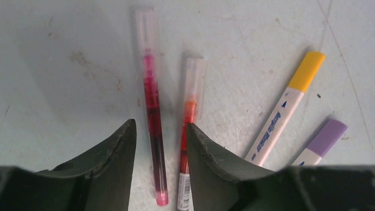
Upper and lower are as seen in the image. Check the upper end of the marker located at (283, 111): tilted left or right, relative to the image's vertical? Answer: right
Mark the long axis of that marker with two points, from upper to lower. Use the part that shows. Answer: (318, 52) and (252, 163)
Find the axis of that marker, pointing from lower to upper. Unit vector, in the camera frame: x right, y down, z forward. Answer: [0.48, -0.88, -0.06]
